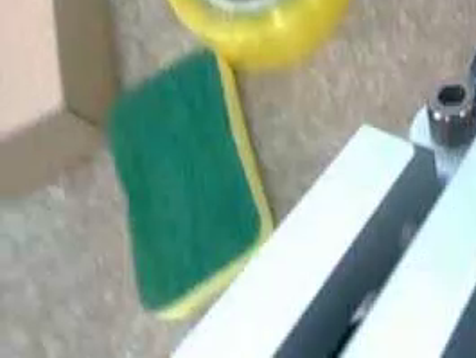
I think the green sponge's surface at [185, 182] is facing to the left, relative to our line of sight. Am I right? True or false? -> true
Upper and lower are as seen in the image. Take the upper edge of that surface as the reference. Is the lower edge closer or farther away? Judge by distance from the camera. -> closer
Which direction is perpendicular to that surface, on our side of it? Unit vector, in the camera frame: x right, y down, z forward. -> x=-0.32, y=-0.22, z=-0.92
